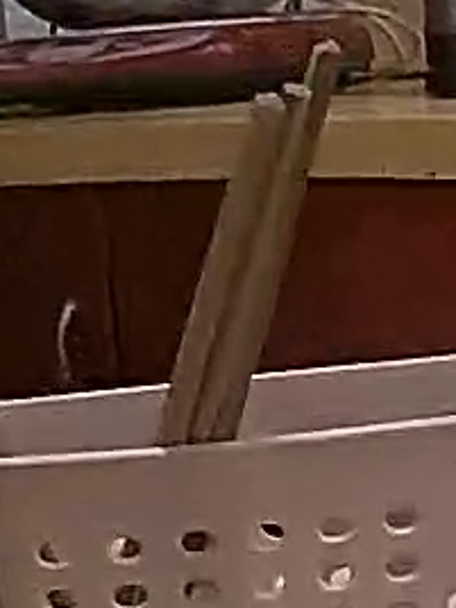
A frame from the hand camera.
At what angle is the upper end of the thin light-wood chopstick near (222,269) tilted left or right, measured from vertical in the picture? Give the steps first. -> Ends: upper (274,93); lower (170,445)
Result: 16° right
